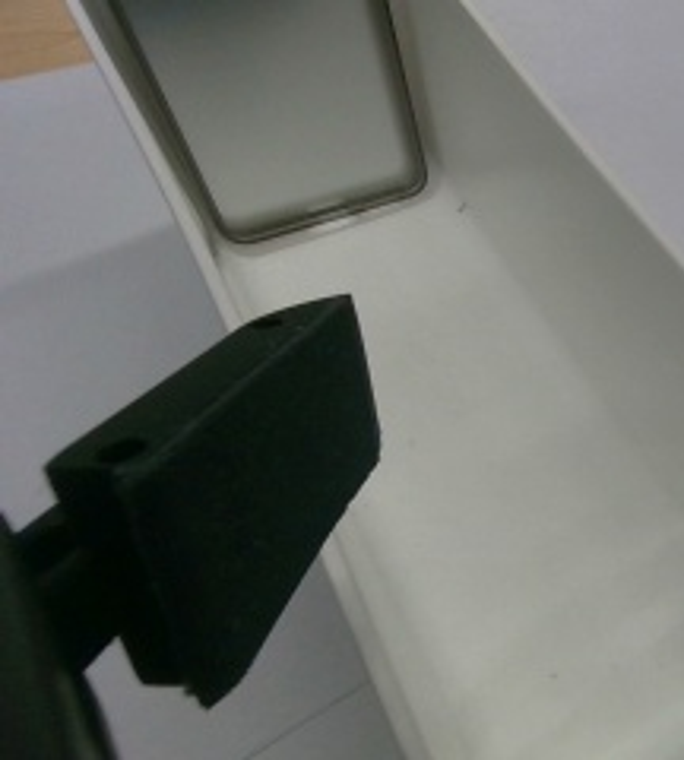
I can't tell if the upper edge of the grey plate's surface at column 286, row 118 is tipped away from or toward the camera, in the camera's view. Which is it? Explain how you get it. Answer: Normal (right, down, forward): (0.31, 0.52, -0.80)
Result: toward the camera
